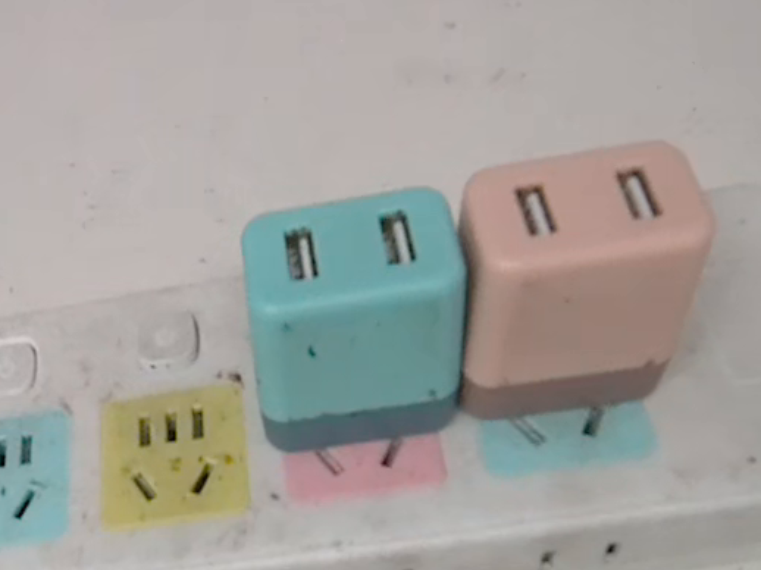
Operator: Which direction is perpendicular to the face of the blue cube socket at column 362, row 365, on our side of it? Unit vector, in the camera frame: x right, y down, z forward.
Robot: (0.16, 0.72, -0.67)
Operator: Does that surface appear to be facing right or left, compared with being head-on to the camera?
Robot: right
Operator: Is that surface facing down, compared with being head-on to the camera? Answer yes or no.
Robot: yes
